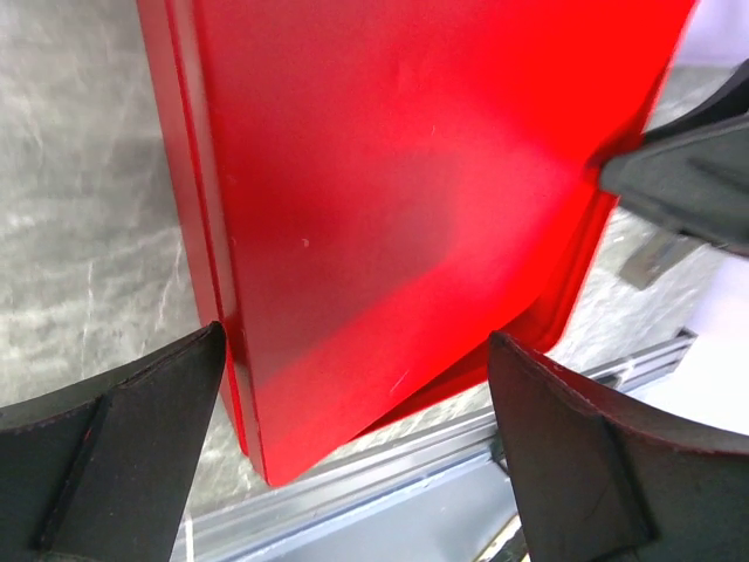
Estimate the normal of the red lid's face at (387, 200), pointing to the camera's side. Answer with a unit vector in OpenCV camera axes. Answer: [0.60, 0.52, -0.61]
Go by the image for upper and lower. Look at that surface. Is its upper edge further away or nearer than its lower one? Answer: Nearer
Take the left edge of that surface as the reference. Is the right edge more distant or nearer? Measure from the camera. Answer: More distant
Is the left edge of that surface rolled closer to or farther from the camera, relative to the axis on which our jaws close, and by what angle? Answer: 37° closer
